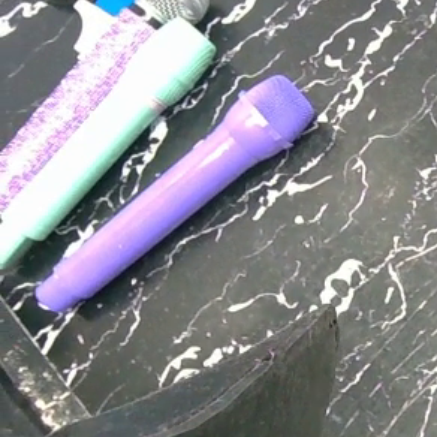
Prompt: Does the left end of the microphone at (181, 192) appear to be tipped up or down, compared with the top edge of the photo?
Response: down

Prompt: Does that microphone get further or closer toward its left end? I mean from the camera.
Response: further

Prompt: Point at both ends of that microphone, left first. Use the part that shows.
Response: (44, 307) and (301, 92)

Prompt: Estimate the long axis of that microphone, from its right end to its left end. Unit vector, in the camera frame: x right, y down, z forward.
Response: x=-0.71, y=0.64, z=0.30

